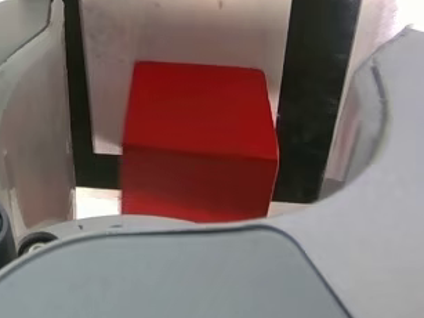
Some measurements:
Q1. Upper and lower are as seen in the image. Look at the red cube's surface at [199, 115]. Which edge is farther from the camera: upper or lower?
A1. upper

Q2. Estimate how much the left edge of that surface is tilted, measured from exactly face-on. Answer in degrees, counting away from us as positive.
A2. -7

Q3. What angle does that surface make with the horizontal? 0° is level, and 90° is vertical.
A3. 88°

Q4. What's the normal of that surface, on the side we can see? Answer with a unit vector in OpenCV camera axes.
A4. x=0.10, y=-0.71, z=-0.70

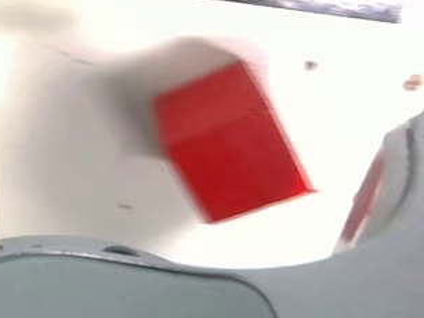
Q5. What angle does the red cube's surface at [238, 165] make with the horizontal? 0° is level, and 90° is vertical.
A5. 6°

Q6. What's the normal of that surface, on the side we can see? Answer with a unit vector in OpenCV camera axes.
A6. x=0.11, y=0.48, z=-0.87

